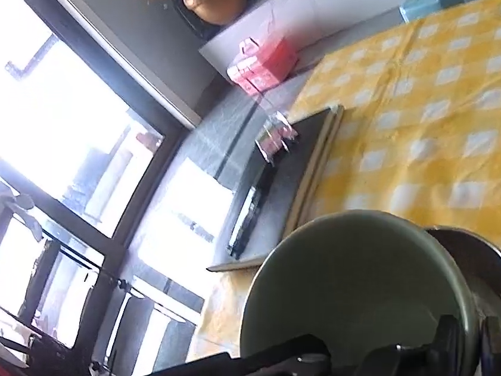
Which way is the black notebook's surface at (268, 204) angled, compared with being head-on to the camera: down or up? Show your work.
Normal (right, down, forward): x=-0.70, y=-0.57, z=-0.43
Result: Up
